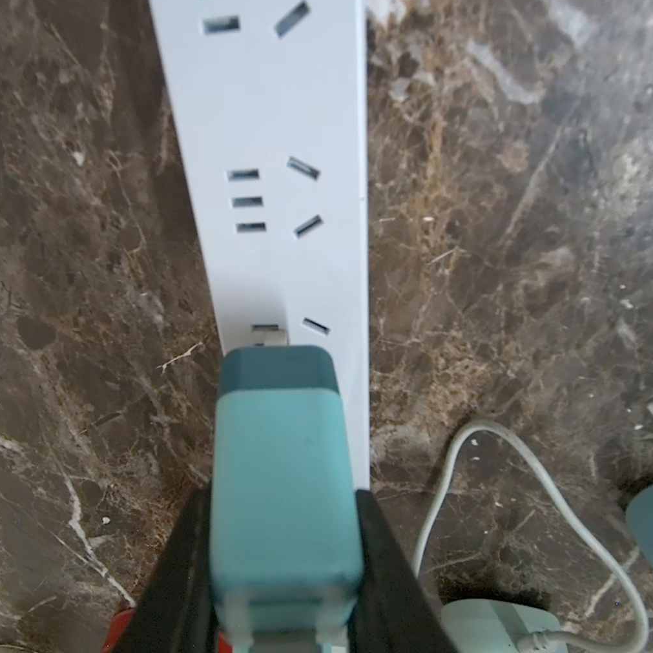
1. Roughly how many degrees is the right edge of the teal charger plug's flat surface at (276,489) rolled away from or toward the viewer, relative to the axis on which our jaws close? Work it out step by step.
Normal (right, down, forward): (0.06, -0.62, -0.78)
Line between the fingertips: (0.99, -0.01, 0.10)
Result: toward the viewer by 1 degree
